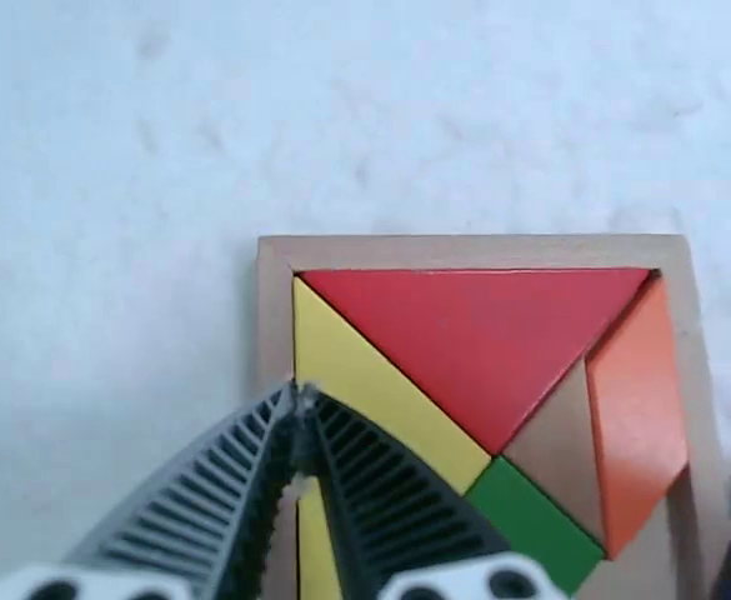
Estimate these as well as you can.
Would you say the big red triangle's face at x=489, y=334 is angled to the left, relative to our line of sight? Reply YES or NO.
NO
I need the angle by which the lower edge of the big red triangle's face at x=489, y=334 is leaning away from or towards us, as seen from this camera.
Towards by 10 degrees
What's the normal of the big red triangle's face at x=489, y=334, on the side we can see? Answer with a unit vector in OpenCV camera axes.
(0.12, -0.22, -0.97)
